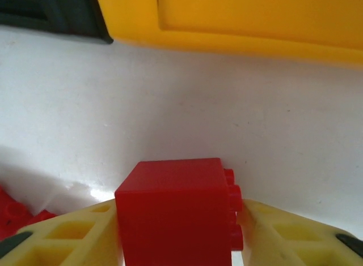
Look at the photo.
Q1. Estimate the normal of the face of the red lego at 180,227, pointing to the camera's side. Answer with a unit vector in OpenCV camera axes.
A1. [-0.05, 0.17, -0.98]

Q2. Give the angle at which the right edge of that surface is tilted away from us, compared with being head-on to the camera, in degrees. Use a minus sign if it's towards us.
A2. -4

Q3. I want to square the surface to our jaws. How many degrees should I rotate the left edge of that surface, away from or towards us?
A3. Turn it 3 deg towards us

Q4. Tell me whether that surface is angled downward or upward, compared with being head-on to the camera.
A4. Downward

